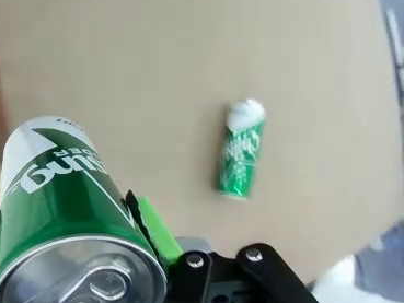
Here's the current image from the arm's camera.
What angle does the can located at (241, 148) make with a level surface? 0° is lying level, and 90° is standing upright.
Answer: 2°
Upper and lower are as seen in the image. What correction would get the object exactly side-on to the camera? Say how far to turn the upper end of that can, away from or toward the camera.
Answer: Turn it toward the camera by 5°
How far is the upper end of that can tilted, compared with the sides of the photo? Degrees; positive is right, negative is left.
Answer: 10
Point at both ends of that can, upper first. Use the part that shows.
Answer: (248, 99) and (231, 197)
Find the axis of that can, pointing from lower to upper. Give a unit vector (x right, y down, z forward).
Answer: x=0.18, y=-0.98, z=0.06
